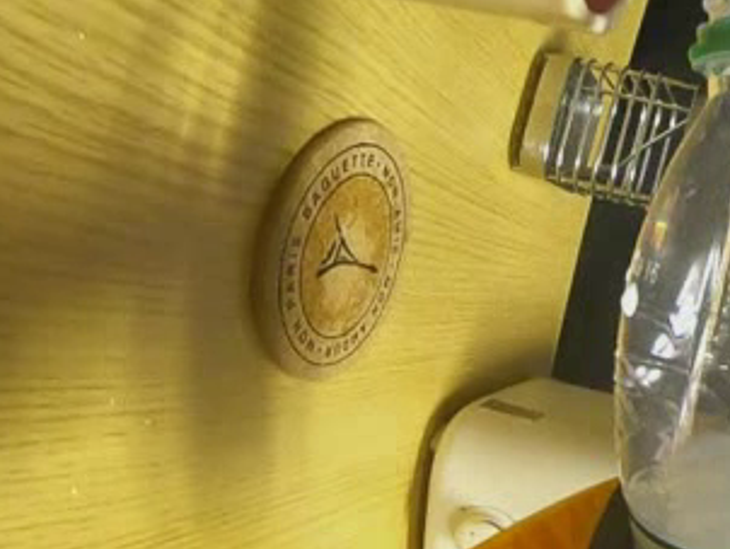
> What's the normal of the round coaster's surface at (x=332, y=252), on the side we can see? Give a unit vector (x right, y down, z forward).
(0.86, 0.19, -0.47)
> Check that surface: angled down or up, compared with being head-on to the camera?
Down.
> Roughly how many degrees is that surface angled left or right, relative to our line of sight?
Right by 59 degrees.
